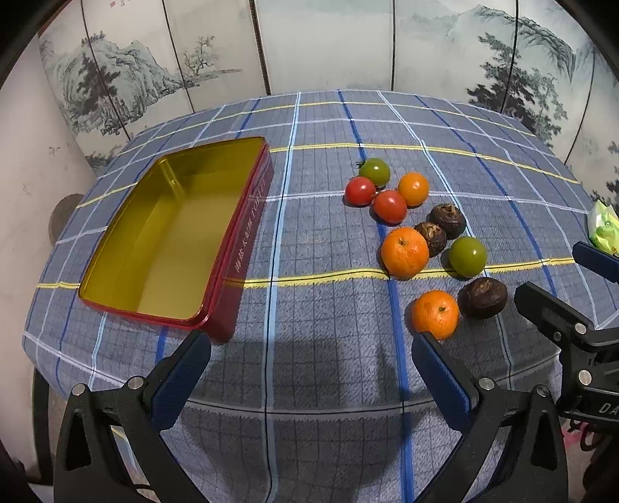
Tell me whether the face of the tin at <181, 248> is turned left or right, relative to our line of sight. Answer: left
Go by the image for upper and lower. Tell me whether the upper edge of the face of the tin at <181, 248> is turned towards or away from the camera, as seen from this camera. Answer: away
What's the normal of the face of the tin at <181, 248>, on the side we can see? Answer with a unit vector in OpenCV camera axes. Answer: (-0.07, -0.58, -0.81)
